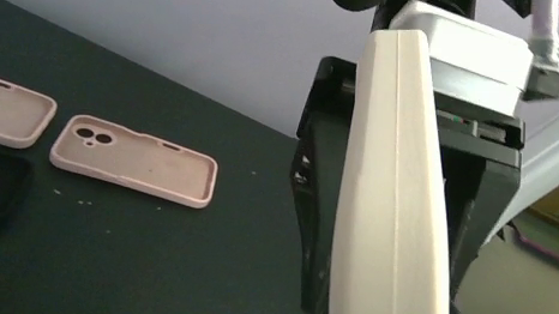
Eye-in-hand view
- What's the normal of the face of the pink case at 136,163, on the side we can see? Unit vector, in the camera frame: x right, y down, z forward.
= (0.42, -0.71, -0.56)
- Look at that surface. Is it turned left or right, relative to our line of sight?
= Right
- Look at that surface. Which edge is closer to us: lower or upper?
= Lower
